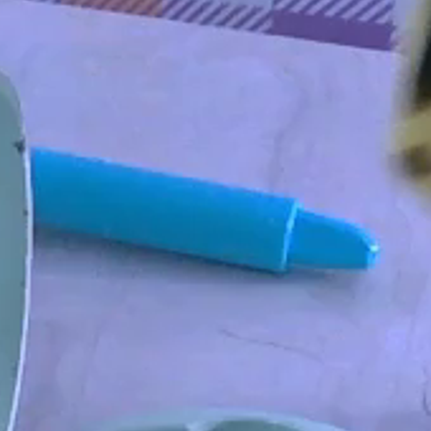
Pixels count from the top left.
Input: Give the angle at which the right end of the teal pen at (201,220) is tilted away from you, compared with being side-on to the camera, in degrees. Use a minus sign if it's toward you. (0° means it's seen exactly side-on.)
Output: -13
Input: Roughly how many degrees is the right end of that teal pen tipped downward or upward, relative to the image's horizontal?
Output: 11° down
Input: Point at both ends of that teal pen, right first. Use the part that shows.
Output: (376,254) and (25,186)
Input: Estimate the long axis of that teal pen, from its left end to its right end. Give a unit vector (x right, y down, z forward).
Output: [0.96, 0.18, -0.21]
